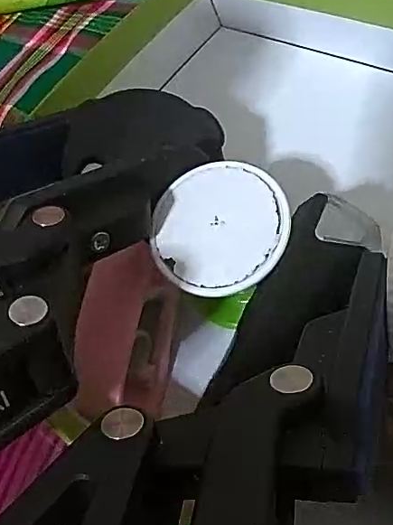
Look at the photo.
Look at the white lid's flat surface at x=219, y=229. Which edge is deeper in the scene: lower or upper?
The upper edge.
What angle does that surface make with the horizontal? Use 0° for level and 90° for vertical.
8 deg.
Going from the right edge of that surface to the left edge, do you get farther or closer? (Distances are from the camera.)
Farther.
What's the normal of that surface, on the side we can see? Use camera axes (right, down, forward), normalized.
x=-0.32, y=-0.39, z=-0.87
